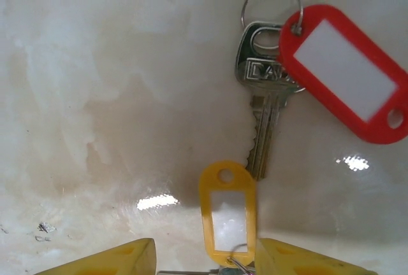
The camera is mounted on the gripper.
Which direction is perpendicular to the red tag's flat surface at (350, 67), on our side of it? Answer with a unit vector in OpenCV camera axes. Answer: [-0.02, 0.00, -1.00]
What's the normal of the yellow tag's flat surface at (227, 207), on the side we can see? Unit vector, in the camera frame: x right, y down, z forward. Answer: [-0.23, 0.30, -0.93]
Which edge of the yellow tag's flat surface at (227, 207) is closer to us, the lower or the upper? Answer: upper
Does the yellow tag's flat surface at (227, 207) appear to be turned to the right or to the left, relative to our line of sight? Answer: left
